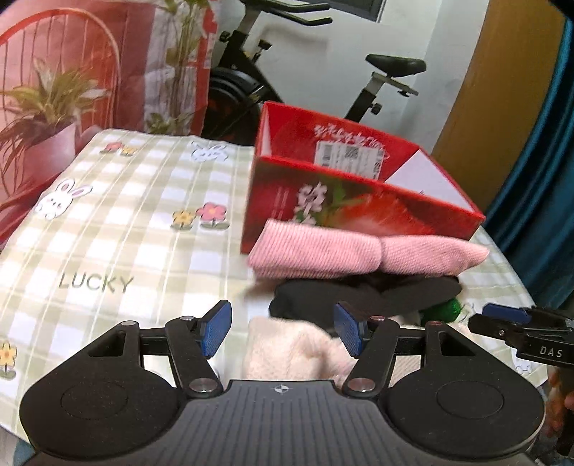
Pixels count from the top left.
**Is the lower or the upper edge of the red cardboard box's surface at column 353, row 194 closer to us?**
The upper edge

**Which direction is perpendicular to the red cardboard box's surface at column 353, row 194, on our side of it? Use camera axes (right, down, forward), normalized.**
(0.03, 0.64, -0.77)

